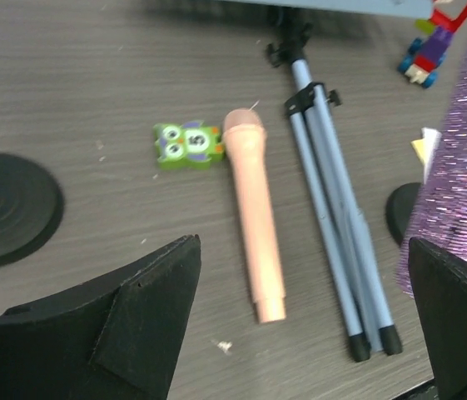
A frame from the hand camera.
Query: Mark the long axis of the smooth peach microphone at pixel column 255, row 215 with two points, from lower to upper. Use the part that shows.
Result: column 269, row 322 and column 241, row 108
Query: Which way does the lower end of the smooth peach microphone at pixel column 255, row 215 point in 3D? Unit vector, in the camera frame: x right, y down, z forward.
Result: x=0.10, y=0.93, z=-0.35
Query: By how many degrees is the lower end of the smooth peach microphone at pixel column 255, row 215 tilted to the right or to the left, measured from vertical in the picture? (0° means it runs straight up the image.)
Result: Right by 8°.
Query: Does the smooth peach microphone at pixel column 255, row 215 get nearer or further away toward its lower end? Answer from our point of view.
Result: Nearer.
